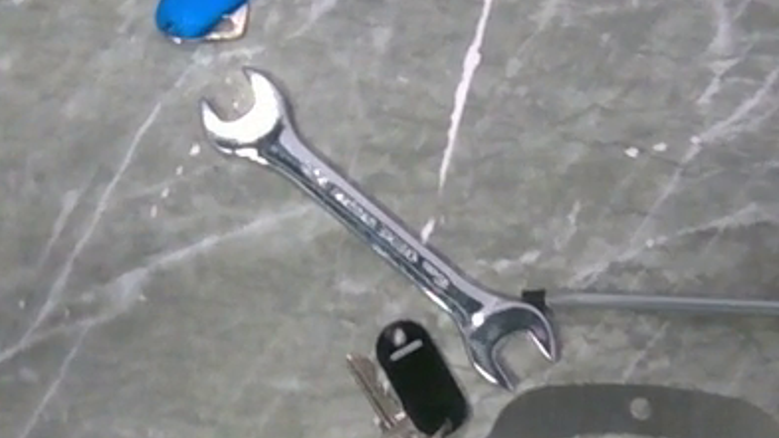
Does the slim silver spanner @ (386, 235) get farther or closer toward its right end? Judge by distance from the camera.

closer

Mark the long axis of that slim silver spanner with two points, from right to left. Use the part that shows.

(545, 370) and (213, 88)

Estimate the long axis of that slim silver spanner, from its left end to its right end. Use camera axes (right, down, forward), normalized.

(0.74, 0.61, -0.29)

